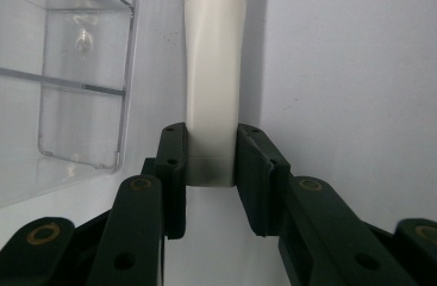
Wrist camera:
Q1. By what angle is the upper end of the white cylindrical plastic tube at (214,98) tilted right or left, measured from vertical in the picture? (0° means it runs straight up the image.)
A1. 2 degrees right

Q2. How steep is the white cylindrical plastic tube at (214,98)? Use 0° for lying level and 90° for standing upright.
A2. 6 degrees

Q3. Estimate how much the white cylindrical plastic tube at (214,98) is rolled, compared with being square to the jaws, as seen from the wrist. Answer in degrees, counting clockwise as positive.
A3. 1

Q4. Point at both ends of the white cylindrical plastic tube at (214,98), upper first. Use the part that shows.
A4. (217,0) and (211,186)

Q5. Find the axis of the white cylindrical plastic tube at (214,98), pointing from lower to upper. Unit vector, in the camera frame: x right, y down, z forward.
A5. (0.03, -0.98, -0.19)

